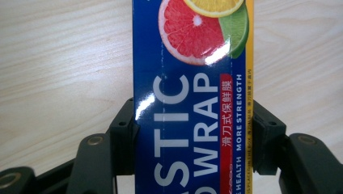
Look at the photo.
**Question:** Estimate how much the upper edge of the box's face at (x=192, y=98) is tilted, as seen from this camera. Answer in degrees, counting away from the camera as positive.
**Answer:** -2

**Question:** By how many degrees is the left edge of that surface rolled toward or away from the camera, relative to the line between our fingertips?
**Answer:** 2° toward

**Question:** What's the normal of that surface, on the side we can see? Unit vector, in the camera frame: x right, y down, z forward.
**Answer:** [0.04, 0.02, -1.00]

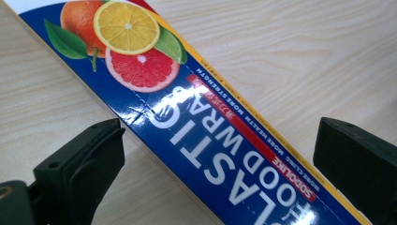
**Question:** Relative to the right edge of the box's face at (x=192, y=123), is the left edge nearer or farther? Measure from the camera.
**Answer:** nearer

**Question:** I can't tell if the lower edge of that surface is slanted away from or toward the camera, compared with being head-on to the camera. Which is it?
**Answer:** toward

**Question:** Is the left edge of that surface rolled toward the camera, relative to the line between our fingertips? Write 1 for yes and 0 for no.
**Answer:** 1

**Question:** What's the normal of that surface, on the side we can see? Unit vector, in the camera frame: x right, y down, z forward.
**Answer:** [0.23, -0.29, -0.93]

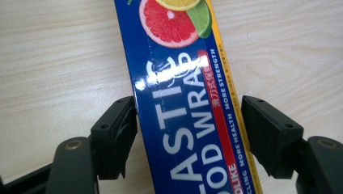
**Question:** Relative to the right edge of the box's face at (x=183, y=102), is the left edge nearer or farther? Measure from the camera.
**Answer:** nearer

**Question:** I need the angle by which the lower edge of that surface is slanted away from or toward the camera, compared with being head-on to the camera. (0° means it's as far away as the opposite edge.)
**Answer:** 5° toward

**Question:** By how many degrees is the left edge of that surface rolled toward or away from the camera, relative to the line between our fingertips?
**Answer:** 7° toward

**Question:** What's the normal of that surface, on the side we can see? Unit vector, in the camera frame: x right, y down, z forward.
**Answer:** [0.12, -0.11, -0.99]

